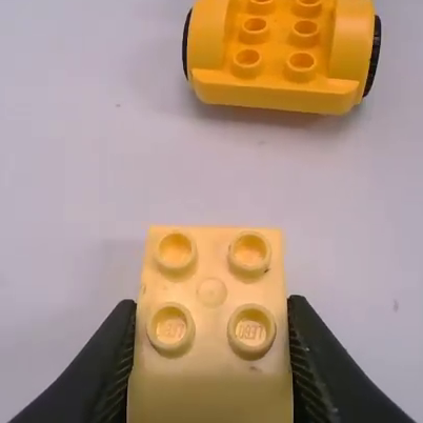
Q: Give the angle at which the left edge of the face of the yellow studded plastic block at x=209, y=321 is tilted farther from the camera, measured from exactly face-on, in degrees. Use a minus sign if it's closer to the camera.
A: 2
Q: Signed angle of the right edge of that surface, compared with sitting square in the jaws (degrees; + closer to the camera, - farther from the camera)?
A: 2
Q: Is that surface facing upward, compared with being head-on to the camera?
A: Yep
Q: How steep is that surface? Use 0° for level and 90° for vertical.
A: 5°
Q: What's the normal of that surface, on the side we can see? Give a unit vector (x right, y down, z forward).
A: [-0.03, -0.42, -0.91]
